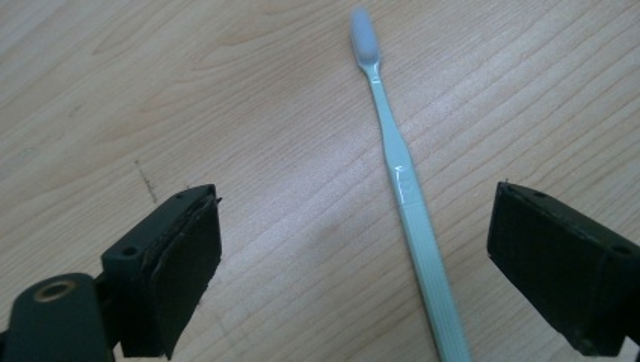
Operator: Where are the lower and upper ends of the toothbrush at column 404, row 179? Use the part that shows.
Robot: column 457, row 361 and column 353, row 9
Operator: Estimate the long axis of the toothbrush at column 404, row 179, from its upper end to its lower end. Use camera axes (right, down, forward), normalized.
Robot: [0.24, 0.95, -0.18]
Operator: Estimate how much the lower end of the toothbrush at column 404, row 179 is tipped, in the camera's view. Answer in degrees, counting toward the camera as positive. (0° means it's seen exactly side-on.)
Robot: 9
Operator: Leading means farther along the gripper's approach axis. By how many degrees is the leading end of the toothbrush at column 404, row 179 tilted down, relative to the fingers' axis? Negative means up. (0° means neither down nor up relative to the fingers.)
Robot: -62
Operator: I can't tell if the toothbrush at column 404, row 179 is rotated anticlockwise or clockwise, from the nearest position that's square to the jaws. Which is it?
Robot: Anticlockwise.
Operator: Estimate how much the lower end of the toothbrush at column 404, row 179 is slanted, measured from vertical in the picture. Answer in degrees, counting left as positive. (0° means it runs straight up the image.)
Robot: -16
